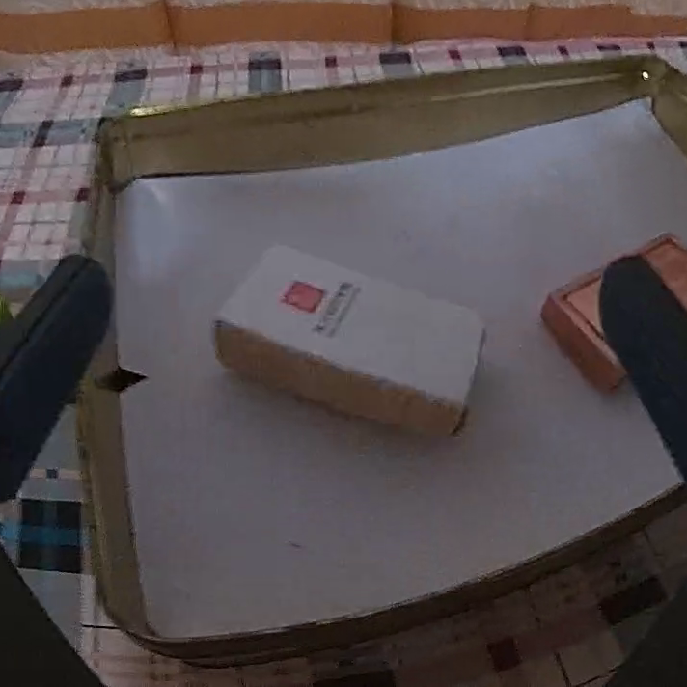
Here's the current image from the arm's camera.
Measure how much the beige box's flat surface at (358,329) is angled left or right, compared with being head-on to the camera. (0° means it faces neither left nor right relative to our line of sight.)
Right by 6°.
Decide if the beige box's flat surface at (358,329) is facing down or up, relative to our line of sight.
Up.
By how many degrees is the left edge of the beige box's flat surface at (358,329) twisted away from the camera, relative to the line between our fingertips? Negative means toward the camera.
-4
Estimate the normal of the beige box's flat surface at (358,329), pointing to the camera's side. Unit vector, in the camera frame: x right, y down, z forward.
(0.07, -0.56, -0.82)
